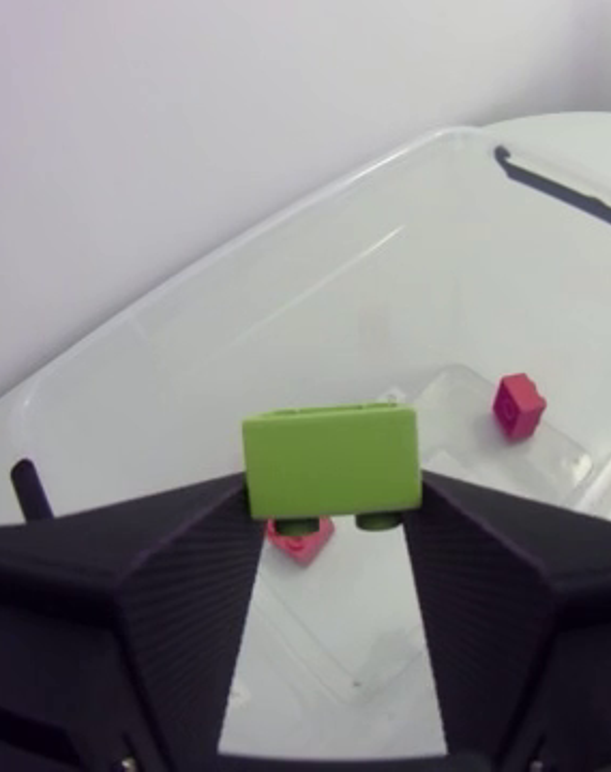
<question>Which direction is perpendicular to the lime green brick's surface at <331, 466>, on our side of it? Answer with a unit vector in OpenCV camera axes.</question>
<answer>x=-0.07, y=0.06, z=-1.00</answer>
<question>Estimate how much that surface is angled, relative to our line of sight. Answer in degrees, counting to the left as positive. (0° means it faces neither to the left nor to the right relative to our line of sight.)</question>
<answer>1</answer>
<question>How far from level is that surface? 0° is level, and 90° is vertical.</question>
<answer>41°.</answer>
